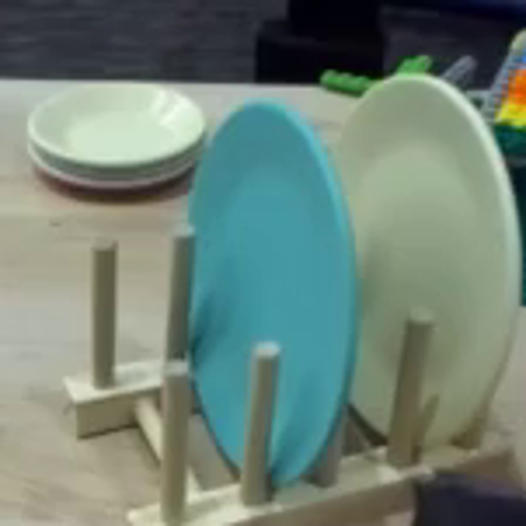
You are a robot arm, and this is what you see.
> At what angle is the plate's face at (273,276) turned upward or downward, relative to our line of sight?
down by 4 degrees
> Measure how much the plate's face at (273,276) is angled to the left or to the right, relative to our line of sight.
left by 64 degrees
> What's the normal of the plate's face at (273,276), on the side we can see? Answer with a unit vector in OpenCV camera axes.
x=-0.90, y=0.03, z=-0.43
